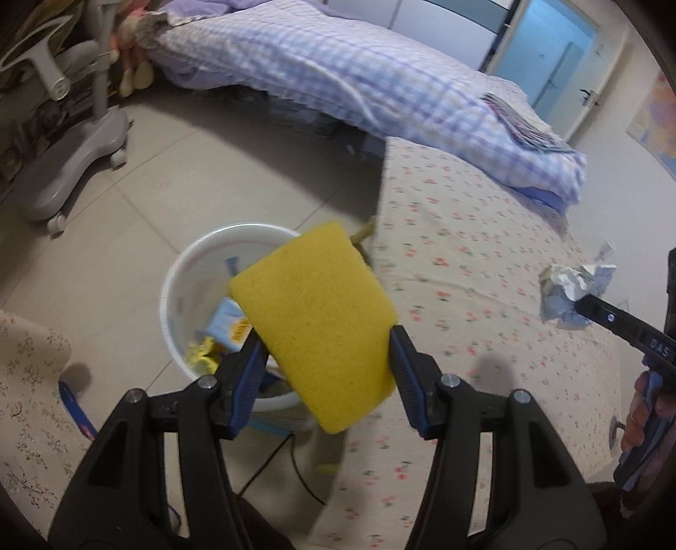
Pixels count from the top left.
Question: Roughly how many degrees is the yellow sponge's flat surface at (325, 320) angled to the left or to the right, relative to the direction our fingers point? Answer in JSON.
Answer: {"direction": "right", "degrees": 16}

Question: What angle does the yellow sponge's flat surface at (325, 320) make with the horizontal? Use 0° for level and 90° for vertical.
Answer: 11°

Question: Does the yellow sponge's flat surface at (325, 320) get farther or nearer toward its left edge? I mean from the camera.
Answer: nearer

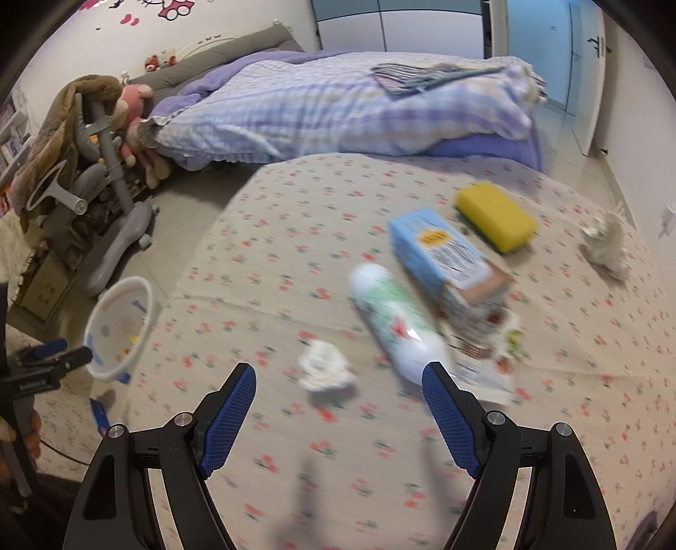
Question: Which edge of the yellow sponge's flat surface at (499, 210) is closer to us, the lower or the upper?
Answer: lower

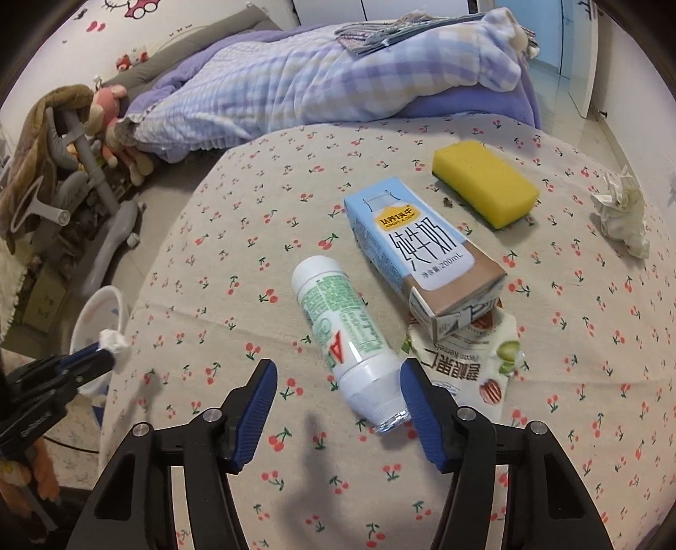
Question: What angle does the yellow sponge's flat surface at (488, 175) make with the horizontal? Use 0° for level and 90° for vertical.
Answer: 4°

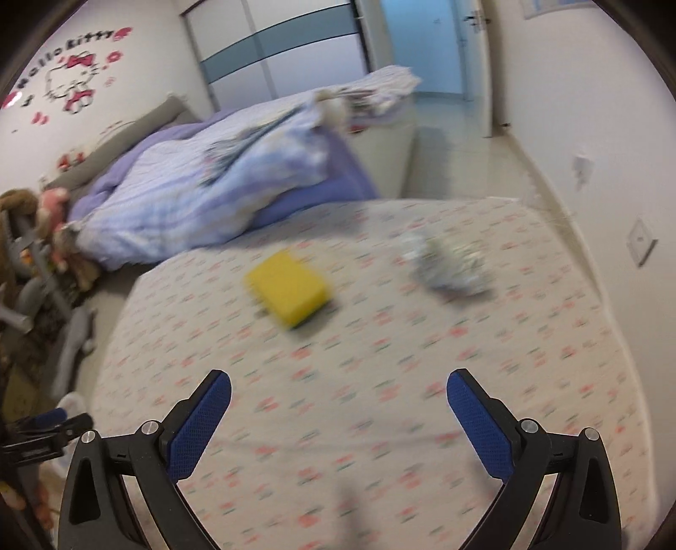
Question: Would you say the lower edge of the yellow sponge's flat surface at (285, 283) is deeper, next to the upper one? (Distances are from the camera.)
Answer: no

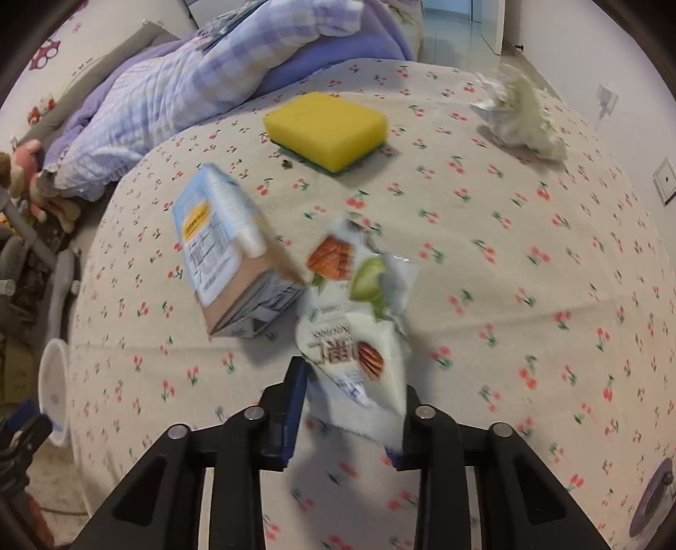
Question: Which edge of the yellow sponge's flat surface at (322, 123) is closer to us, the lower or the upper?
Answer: lower

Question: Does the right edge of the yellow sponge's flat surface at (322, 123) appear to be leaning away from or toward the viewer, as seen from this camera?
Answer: toward

